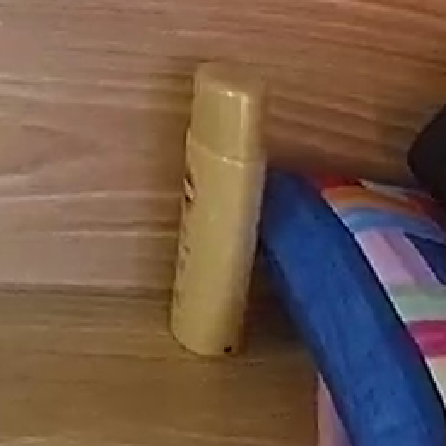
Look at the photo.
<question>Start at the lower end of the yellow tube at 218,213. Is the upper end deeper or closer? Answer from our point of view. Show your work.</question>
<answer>Ends: upper 228,68; lower 203,357
Axis, lower to upper (right, down, forward): x=0.11, y=-0.93, z=-0.34
Result: closer</answer>
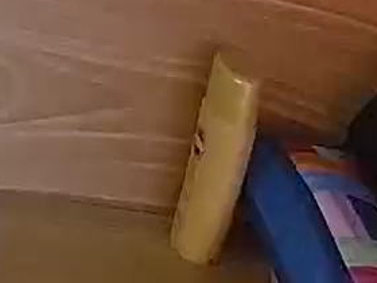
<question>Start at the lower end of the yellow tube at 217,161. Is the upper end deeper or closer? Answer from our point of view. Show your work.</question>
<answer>Ends: upper 238,59; lower 192,262
Axis, lower to upper (right, down, forward): x=0.21, y=-0.90, z=-0.38
Result: closer</answer>
